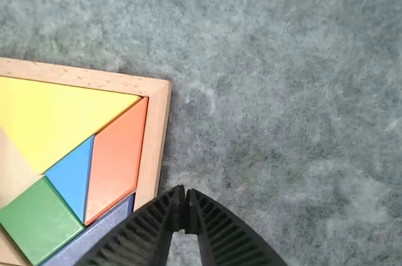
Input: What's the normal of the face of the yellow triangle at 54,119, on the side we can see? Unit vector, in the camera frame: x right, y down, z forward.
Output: (-0.05, -0.04, -1.00)
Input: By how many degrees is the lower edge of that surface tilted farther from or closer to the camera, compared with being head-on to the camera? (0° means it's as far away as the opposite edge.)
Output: 5° closer.
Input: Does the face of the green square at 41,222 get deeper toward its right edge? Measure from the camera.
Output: No.
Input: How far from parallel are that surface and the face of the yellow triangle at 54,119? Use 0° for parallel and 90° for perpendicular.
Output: 1°.
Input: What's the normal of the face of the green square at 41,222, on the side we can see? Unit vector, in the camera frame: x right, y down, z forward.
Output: (-0.08, -0.03, -1.00)
